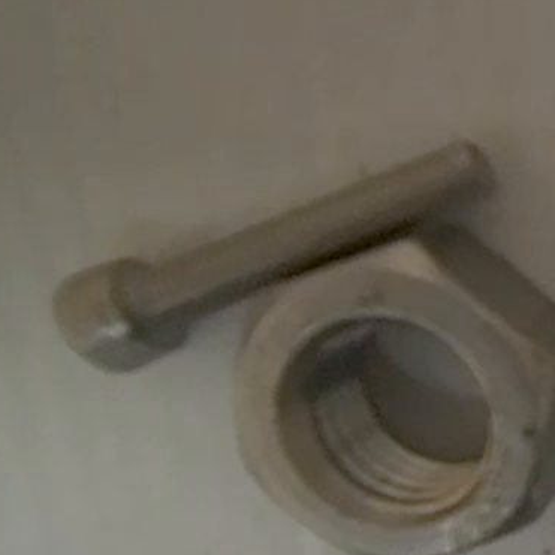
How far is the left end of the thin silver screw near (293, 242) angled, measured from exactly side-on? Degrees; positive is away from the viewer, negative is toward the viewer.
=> 29
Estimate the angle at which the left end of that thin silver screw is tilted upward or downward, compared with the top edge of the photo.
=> down by 23°
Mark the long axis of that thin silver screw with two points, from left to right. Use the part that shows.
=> (64, 338) and (486, 160)
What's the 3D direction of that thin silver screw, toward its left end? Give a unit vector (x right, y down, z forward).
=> [-0.78, 0.39, 0.50]
